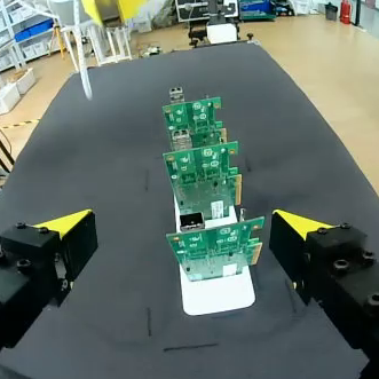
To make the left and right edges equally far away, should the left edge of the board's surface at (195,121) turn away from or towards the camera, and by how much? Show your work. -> Normal (right, down, forward): [0.08, 0.78, -0.61]
Result: Turn it away from the camera by 7 degrees.
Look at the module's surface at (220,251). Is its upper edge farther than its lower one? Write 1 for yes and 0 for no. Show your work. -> Normal (right, down, forward): [0.08, 0.79, -0.61]
Result: 0
